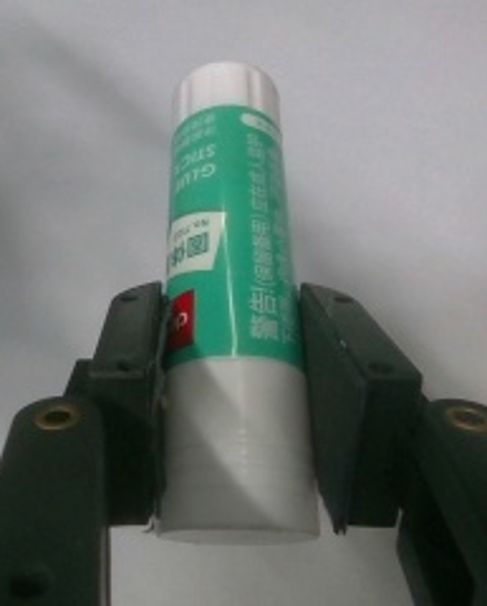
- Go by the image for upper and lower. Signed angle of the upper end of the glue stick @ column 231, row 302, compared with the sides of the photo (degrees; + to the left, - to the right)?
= 2
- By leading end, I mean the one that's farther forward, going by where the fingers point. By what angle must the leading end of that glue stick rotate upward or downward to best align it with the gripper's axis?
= turn it 46 degrees downward
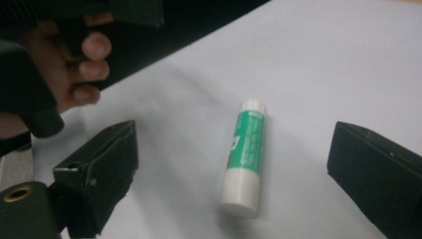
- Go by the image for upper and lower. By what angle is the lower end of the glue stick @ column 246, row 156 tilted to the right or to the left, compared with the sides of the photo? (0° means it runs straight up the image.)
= 7 degrees to the left
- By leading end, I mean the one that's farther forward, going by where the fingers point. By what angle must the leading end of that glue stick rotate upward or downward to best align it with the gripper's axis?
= turn it 32 degrees downward
